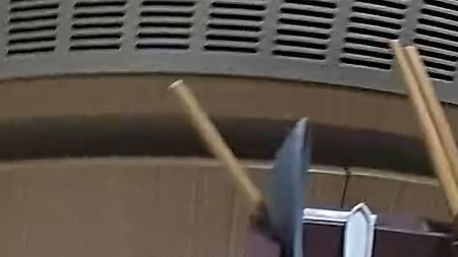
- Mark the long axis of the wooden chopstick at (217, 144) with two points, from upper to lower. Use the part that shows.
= (173, 80) and (261, 209)
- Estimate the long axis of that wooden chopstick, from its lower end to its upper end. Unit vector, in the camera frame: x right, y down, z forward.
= [-0.55, -0.83, -0.10]
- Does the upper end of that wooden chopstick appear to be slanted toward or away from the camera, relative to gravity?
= Away
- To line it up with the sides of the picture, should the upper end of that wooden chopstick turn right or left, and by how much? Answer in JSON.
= {"turn": "right", "degrees": 34}
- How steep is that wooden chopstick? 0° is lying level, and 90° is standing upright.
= 50°
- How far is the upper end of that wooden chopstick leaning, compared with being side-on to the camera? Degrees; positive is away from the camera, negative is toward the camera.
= -7
